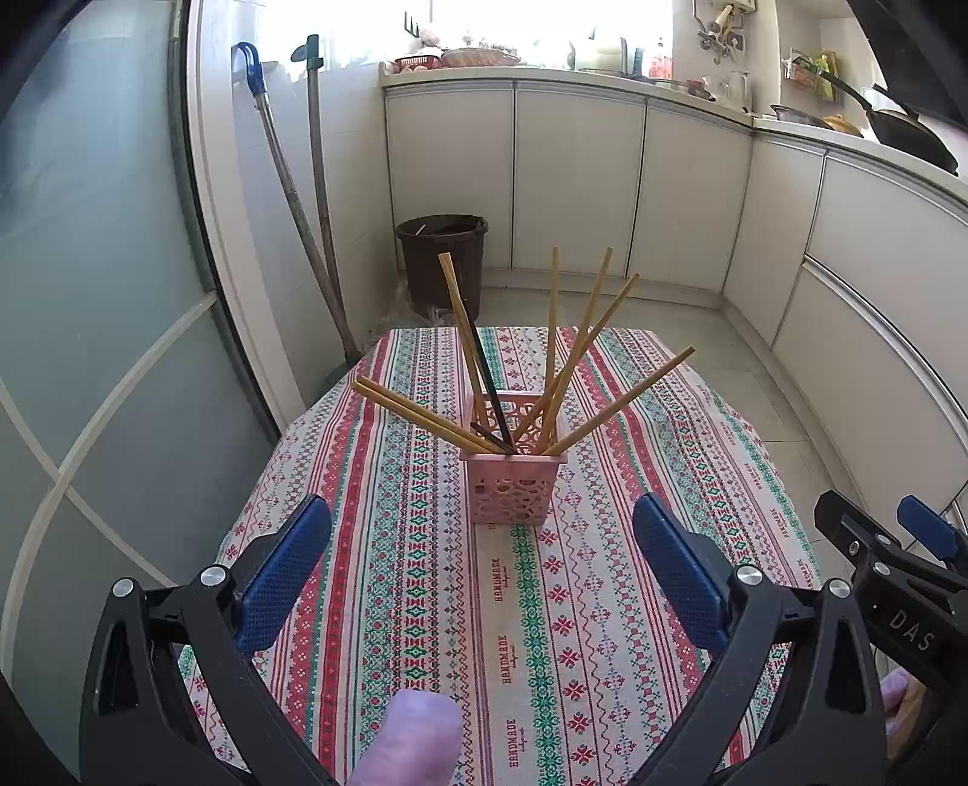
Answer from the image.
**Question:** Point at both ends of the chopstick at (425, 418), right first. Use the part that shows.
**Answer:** (497, 455) and (353, 380)

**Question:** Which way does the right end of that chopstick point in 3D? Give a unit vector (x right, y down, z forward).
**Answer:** x=0.50, y=0.37, z=0.78

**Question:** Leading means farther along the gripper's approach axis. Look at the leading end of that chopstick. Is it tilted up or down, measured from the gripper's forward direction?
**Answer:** Down.

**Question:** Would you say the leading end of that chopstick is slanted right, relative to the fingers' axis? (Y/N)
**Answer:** Y

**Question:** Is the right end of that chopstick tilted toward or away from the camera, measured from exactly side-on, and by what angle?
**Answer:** 49 degrees away.

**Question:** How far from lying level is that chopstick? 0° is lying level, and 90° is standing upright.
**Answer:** 53 degrees.

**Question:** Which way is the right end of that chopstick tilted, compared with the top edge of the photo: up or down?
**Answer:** Down.

